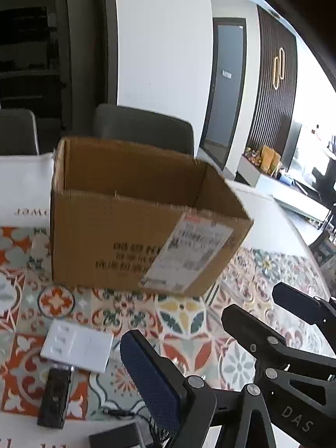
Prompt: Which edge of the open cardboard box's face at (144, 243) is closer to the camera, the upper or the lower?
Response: upper

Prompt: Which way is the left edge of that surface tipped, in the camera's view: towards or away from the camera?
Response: towards

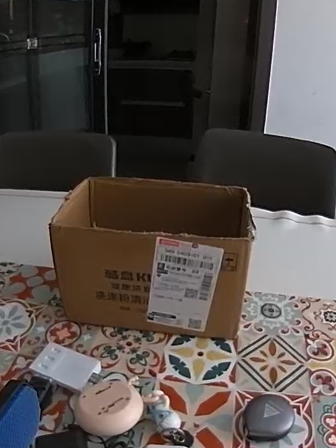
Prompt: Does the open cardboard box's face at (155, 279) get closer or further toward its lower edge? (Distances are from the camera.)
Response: further

